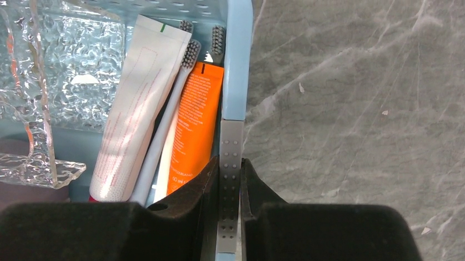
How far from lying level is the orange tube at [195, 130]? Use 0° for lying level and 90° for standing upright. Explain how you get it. Ends: upper [210, 64]; lower [179, 196]
Axis, lower to upper (right, down, forward): [0.26, -0.94, -0.21]
Up: [-0.01, 0.25, -0.97]
Result: 2 deg.
